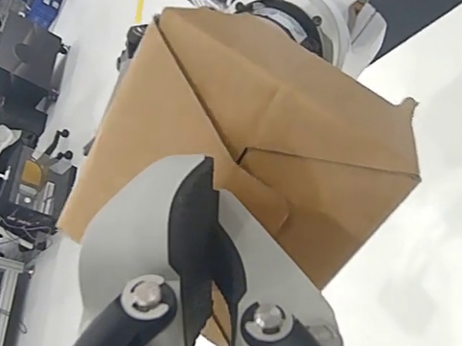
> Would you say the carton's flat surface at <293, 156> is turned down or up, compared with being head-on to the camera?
down
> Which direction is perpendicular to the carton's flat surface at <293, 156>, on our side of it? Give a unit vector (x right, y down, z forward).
(-0.08, 0.28, -0.96)
